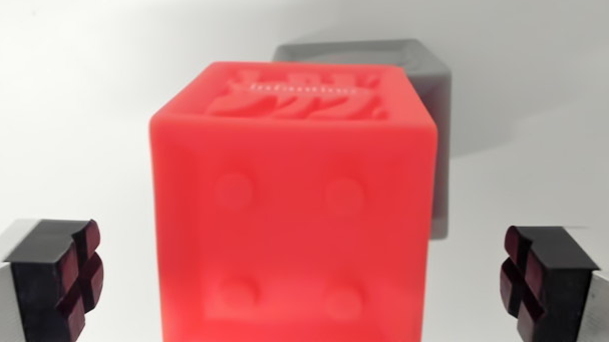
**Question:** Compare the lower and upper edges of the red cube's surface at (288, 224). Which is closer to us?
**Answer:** the upper edge

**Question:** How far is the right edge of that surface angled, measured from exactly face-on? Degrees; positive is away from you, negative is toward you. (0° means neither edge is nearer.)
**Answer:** -6

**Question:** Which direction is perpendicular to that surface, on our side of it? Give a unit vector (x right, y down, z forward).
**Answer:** (-0.06, 0.38, -0.93)

